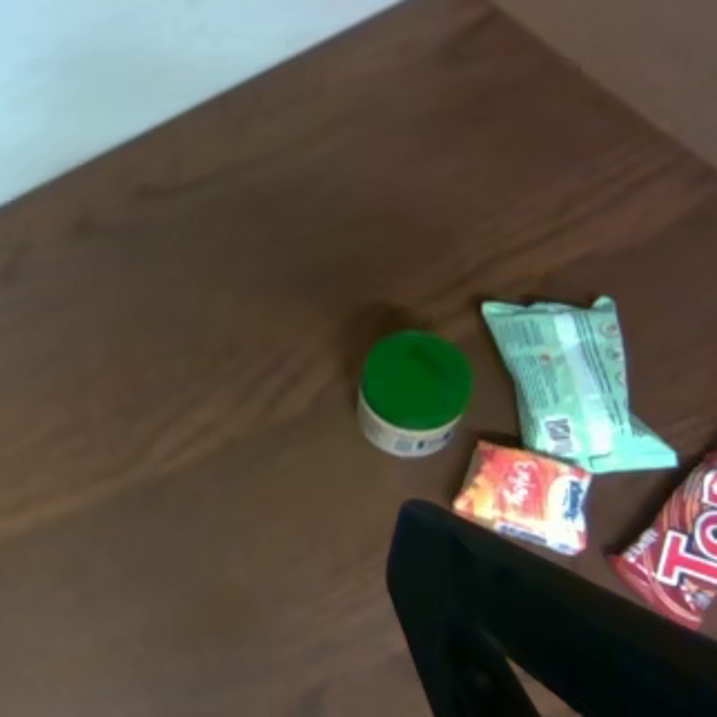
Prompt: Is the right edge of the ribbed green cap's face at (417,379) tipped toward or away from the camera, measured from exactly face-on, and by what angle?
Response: 3 degrees away

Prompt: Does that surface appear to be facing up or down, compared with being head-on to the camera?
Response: up

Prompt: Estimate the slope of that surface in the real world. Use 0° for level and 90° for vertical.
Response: 6 degrees

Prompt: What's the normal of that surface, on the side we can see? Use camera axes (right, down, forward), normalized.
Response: x=-0.01, y=-0.35, z=-0.94

